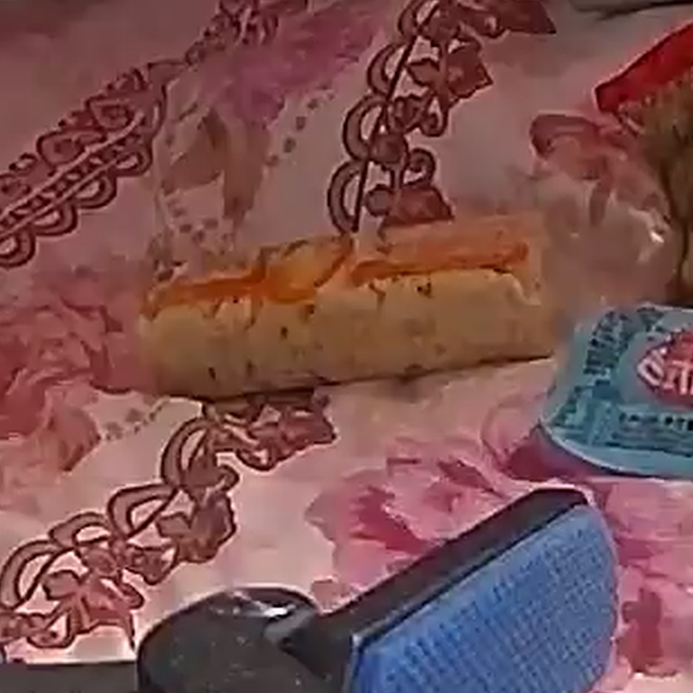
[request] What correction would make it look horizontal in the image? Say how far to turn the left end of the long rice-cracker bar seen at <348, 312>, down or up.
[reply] turn it 9° up
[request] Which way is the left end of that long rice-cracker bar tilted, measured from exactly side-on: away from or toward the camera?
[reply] away
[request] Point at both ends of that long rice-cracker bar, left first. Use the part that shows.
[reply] <134, 347> and <563, 276>
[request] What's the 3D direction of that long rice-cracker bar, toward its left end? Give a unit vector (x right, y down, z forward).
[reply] [-0.93, 0.16, 0.33]
